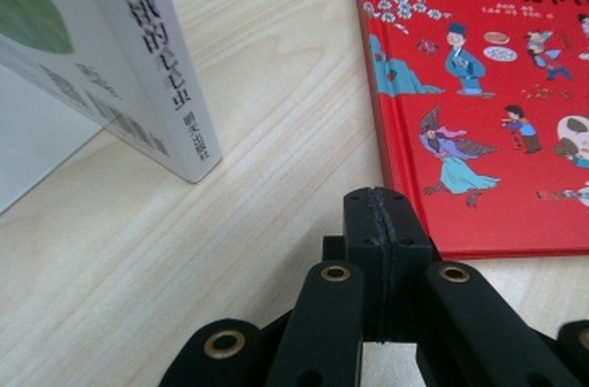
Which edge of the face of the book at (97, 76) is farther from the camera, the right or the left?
left
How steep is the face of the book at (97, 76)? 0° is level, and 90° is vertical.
89 deg
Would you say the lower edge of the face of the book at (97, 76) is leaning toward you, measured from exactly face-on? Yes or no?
no
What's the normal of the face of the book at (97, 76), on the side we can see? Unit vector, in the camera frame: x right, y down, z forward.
x=-0.55, y=0.74, z=-0.39
